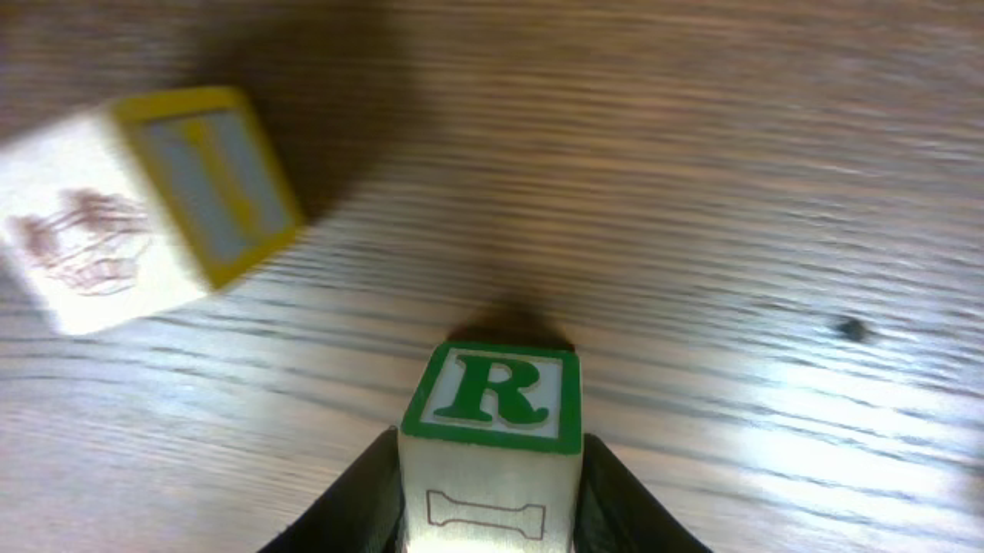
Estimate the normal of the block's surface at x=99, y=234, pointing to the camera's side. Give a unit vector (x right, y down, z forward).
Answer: x=-0.13, y=0.42, z=-0.90
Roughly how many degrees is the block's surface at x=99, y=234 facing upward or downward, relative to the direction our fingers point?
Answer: 0°
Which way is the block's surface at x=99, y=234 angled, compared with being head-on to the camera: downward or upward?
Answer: downward
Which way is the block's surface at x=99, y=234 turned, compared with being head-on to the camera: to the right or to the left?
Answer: to the left
